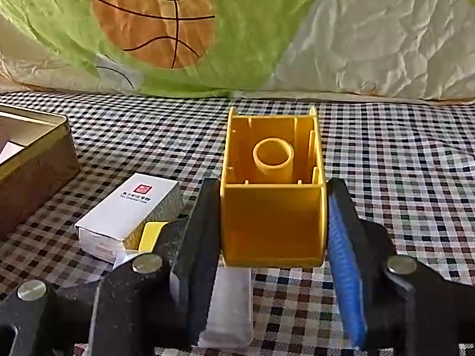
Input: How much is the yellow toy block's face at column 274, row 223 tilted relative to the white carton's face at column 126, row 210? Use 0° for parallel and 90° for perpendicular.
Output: 80°
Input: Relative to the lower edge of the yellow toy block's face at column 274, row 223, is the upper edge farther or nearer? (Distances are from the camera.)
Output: Nearer
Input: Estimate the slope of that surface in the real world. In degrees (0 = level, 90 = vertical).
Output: 79°
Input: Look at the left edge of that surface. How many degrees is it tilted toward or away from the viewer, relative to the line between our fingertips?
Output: 3° toward the viewer
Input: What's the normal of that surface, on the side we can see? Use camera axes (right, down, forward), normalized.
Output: (-0.03, 0.39, -0.92)
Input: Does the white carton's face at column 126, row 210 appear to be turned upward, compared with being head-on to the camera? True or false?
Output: True
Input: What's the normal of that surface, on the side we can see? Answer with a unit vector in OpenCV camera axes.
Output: (-0.03, -0.84, -0.54)
